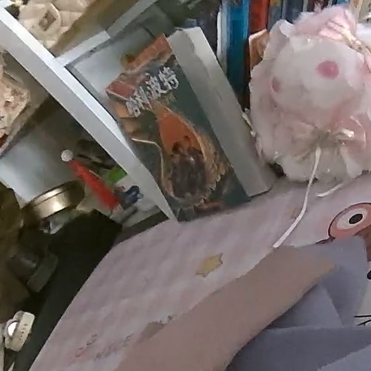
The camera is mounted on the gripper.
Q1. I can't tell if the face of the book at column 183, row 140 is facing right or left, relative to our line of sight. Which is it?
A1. left

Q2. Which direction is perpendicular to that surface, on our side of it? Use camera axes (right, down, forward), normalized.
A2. x=-0.72, y=0.43, z=-0.54

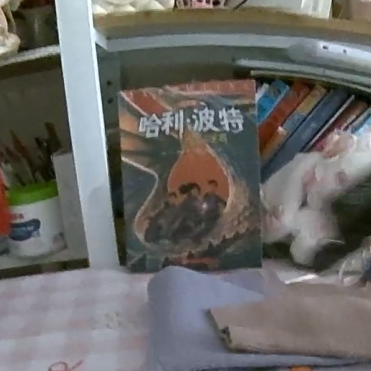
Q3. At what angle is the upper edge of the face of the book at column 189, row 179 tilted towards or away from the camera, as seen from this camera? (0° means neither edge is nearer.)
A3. away from the camera by 5 degrees

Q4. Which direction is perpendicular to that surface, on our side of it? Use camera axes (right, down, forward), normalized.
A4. x=-0.20, y=-0.07, z=-0.98

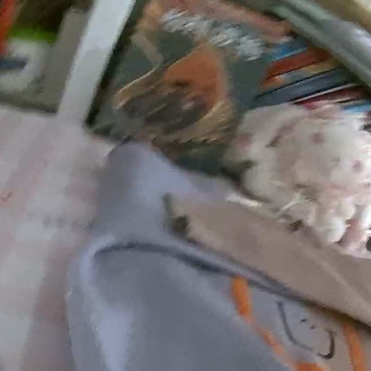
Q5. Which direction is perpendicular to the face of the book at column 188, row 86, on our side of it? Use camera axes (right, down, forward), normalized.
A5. x=-0.04, y=0.07, z=-1.00

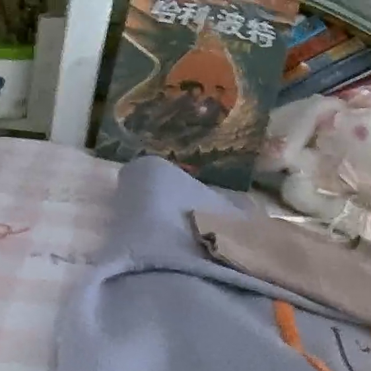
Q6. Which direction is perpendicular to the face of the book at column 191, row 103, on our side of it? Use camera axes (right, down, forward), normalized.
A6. x=-0.11, y=0.03, z=-0.99

